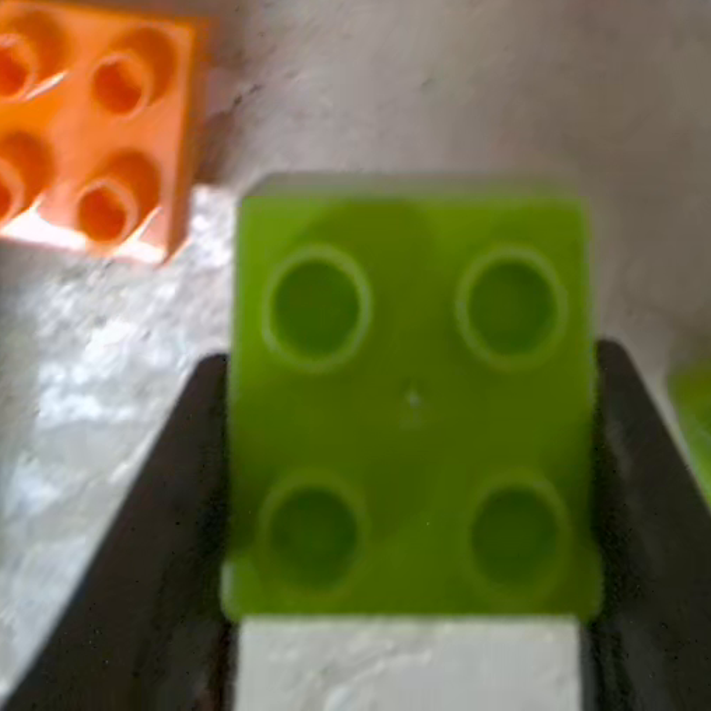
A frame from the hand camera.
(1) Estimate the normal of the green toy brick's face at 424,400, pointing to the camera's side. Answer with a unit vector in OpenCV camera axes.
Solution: [-0.03, 0.30, -0.95]
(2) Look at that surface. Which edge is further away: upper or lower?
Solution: lower
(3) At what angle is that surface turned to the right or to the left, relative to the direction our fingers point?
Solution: 1 deg right
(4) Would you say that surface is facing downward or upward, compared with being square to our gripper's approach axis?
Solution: up
